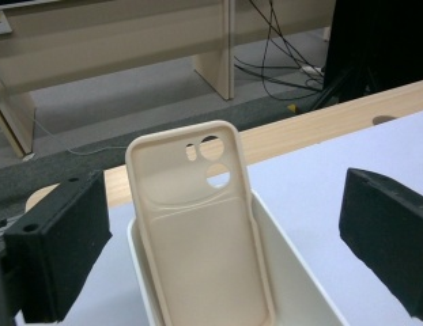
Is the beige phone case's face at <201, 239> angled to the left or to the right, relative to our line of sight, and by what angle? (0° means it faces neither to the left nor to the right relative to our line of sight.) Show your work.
Normal (right, down, forward): x=0.20, y=0.01, z=-0.98
Result: 10 degrees right
